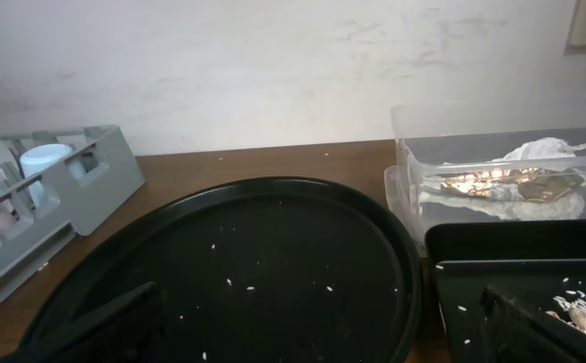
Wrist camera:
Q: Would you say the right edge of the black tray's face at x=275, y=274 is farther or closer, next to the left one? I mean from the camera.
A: Closer
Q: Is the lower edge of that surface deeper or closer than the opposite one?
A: Closer
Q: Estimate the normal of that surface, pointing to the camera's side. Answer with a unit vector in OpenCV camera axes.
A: (-0.16, -0.86, -0.48)
